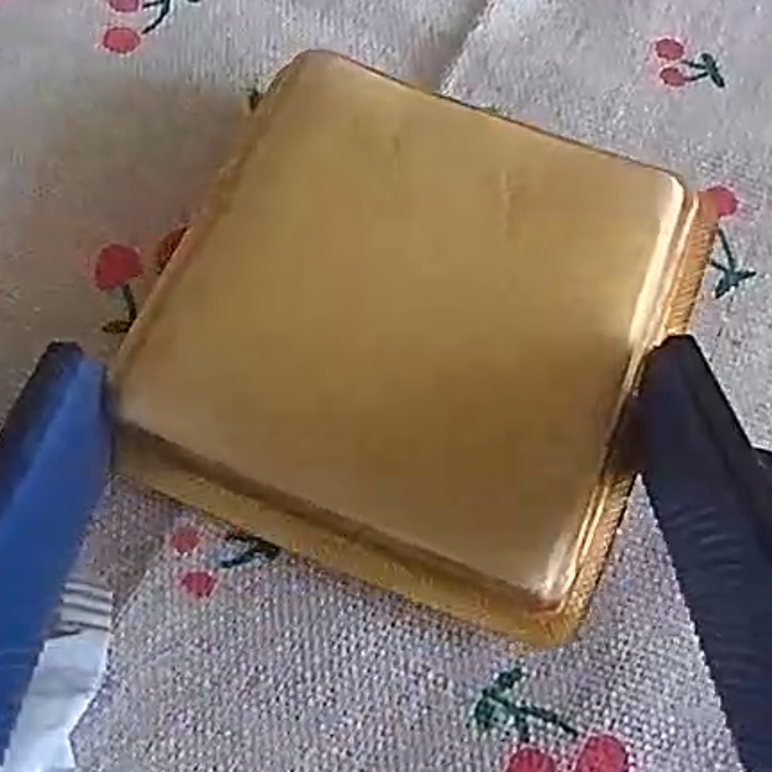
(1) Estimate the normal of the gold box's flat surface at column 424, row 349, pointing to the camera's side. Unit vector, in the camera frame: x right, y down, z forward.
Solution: (0.00, -0.34, -0.94)
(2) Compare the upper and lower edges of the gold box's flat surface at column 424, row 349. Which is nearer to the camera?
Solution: Lower.
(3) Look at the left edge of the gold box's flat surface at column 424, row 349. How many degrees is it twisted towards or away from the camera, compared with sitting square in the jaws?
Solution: 0 degrees.
